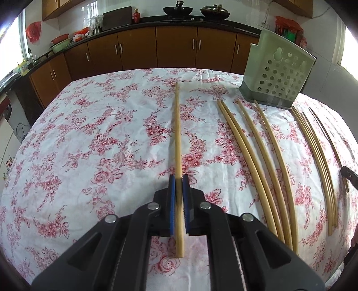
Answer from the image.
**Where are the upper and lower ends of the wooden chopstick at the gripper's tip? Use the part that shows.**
(176, 82) and (180, 257)

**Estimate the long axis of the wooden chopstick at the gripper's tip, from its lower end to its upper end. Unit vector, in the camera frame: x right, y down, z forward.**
[-0.02, -0.79, 0.62]

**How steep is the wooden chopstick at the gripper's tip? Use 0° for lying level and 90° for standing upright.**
0 degrees

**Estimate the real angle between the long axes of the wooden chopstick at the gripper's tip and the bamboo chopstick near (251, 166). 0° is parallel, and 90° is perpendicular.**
7 degrees

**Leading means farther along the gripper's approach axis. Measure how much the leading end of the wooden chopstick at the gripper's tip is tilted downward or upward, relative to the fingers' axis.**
upward by 37 degrees

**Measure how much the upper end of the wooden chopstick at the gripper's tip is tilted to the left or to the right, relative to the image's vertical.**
to the left by 1 degree

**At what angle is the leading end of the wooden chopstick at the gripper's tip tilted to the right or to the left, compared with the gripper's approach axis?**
to the left by 1 degree

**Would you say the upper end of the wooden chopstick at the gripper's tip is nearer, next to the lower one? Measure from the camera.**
nope

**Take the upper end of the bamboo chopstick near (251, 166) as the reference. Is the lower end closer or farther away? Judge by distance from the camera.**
closer

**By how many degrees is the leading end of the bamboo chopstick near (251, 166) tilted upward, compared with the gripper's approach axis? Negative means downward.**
38

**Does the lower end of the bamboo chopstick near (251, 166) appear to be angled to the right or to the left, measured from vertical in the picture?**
to the right

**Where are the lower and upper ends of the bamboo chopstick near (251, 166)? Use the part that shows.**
(273, 237) and (217, 100)

